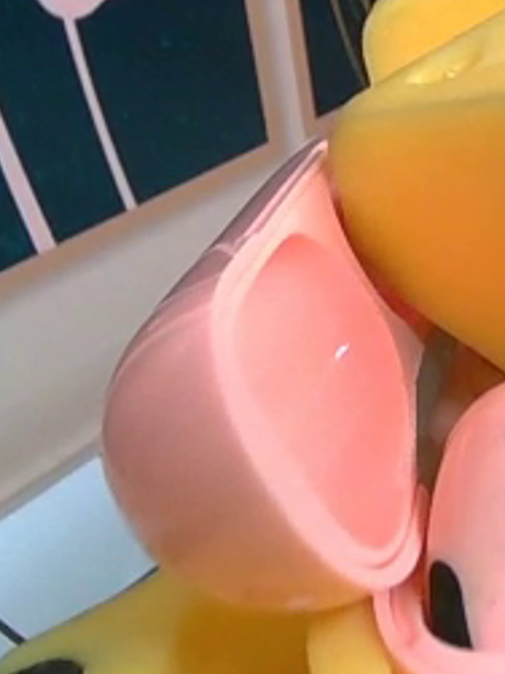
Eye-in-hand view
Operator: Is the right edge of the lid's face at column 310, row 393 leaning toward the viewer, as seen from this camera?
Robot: No
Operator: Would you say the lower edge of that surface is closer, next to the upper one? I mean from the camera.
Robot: Yes
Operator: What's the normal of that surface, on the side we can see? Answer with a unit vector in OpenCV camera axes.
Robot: [0.72, -0.41, -0.56]
